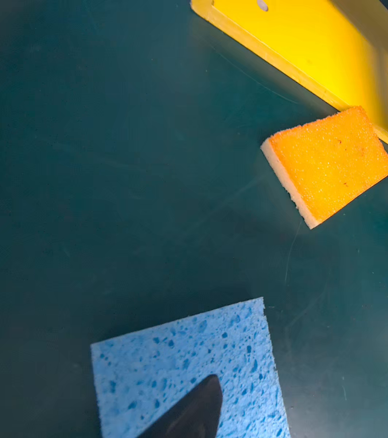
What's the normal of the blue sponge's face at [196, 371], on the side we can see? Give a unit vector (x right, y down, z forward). [0.13, -0.30, -0.95]
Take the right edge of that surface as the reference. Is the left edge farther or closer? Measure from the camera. Closer
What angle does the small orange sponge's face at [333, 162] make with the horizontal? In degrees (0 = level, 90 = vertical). 2 degrees
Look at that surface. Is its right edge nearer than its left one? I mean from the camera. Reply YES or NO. NO
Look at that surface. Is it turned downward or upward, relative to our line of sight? Upward
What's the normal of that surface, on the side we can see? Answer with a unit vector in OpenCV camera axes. [0.11, -0.26, -0.96]
